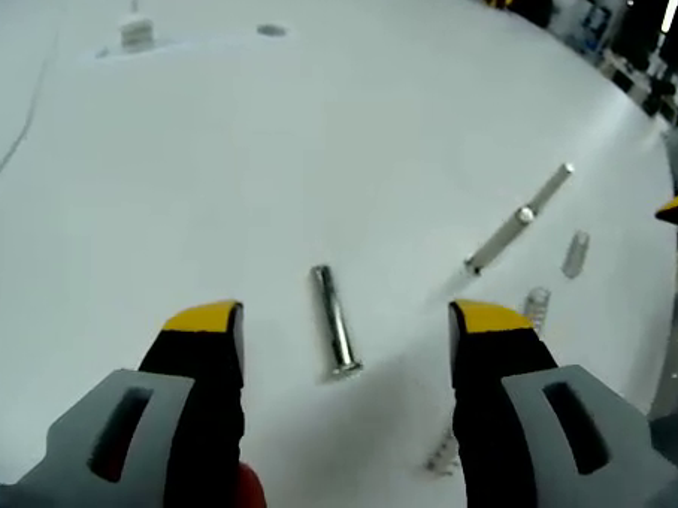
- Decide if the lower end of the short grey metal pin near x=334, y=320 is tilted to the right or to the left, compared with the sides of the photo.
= Right.
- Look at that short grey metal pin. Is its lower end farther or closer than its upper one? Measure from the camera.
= Closer.
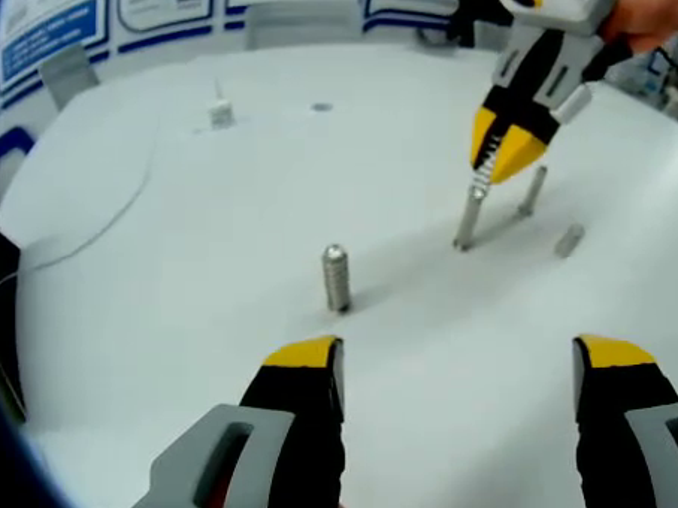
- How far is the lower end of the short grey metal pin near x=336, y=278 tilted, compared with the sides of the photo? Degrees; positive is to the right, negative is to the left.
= 5
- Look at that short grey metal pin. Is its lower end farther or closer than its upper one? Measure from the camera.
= Farther.
